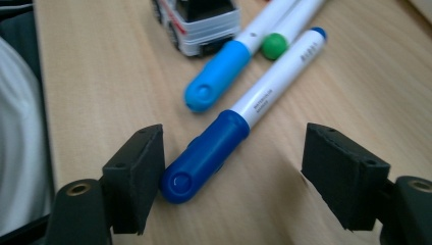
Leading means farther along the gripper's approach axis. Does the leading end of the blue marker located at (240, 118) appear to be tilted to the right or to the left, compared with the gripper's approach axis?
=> to the right
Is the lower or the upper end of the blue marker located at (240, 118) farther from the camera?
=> the upper end
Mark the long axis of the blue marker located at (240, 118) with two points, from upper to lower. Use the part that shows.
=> (323, 30) and (165, 198)
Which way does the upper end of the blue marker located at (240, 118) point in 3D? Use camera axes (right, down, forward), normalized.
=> [0.64, -0.63, 0.43]
